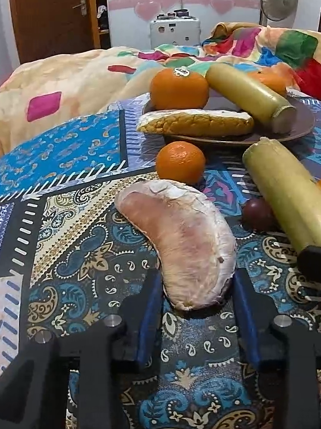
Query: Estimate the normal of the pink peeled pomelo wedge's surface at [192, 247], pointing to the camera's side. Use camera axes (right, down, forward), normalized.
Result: [-0.46, -0.45, -0.77]
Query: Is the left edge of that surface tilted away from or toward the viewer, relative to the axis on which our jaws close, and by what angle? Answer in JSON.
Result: {"direction": "away", "degrees": 20}
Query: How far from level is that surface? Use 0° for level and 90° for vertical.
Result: 23°
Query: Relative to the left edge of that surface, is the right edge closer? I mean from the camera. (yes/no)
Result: Yes
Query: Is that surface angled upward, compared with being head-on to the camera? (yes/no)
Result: Yes
